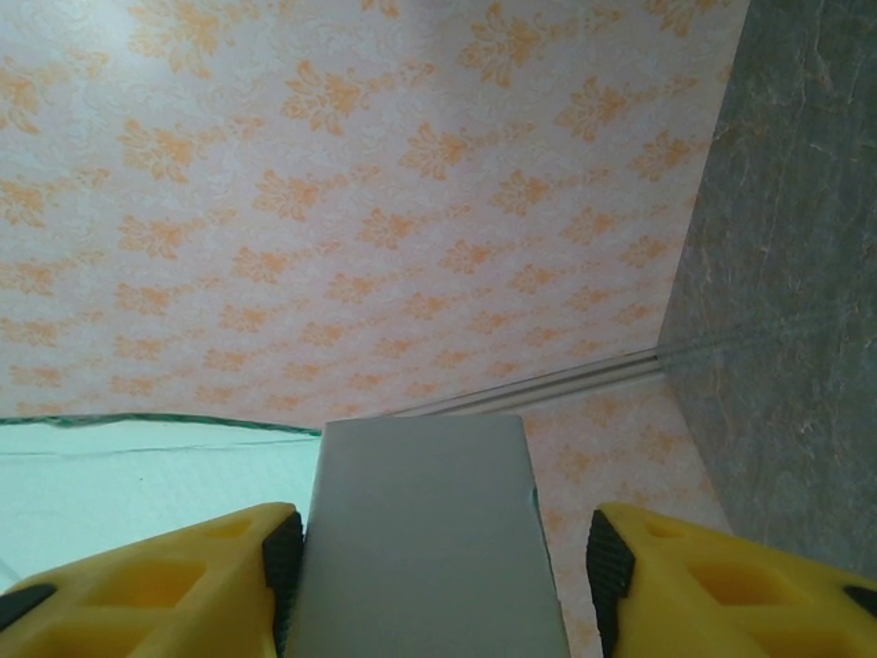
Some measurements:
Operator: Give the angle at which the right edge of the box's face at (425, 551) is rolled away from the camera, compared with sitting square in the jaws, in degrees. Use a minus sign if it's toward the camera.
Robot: 0
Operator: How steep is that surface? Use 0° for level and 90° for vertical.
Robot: 75 degrees
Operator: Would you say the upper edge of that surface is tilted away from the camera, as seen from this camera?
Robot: yes
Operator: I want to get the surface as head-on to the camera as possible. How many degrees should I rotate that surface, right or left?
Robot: turn it 1 degree right
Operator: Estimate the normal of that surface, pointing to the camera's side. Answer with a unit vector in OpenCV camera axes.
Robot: x=0.00, y=-0.75, z=-0.66
